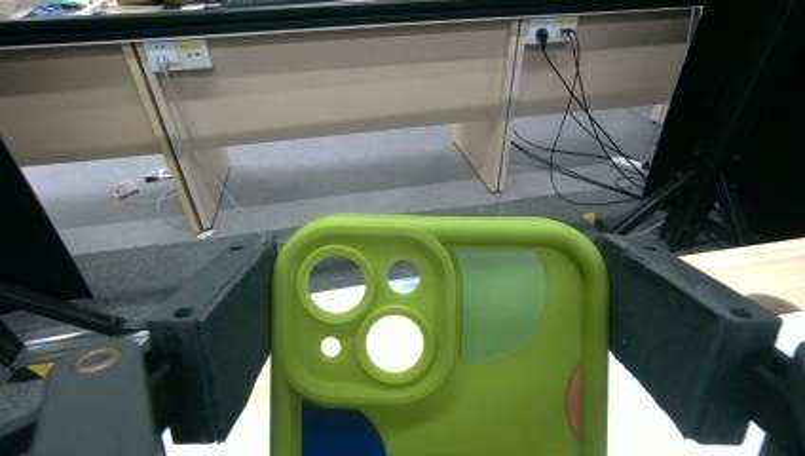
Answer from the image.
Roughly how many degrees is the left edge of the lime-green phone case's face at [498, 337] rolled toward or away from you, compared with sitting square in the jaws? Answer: 1° toward.
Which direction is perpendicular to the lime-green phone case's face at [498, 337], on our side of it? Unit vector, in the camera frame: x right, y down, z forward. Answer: x=0.03, y=0.01, z=-1.00
